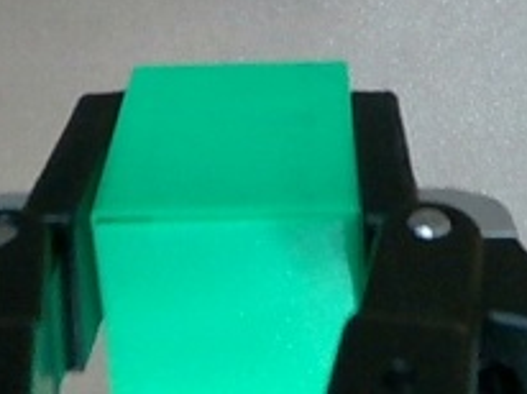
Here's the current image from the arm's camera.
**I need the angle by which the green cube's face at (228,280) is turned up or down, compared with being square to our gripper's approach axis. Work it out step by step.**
Normal (right, down, forward): x=-0.05, y=0.55, z=-0.84
Fingers: x=0.03, y=-0.49, z=0.87
Result: down by 4 deg

